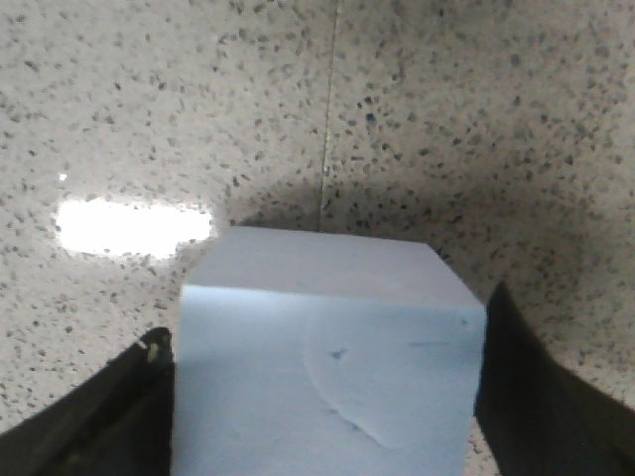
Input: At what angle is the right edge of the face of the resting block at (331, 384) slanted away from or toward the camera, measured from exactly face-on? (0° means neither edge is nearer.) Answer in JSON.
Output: {"direction": "away", "degrees": 2}
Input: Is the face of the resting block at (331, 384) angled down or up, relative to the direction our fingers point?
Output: up
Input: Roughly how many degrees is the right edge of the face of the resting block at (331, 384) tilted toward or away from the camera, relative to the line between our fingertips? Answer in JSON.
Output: {"direction": "away", "degrees": 1}
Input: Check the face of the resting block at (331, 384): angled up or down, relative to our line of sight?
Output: down
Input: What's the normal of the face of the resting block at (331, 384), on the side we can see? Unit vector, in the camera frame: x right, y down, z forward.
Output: (0.01, 0.19, -0.98)
